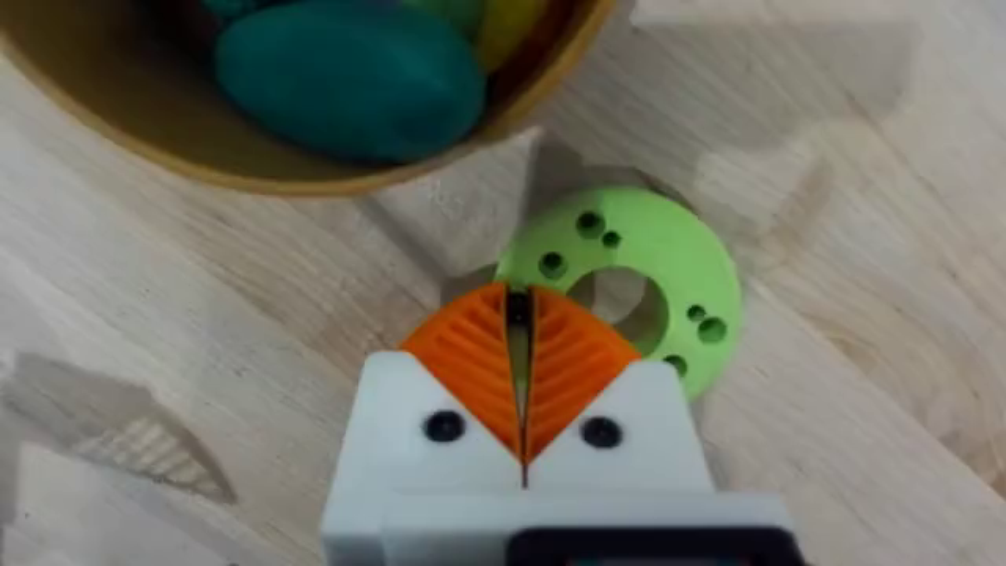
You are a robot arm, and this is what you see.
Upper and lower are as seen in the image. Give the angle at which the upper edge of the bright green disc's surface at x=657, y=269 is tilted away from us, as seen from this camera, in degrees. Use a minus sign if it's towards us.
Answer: -16
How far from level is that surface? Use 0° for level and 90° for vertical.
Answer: 1 degree.
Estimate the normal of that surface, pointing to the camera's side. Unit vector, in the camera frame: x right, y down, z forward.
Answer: (-0.04, 0.29, -0.96)
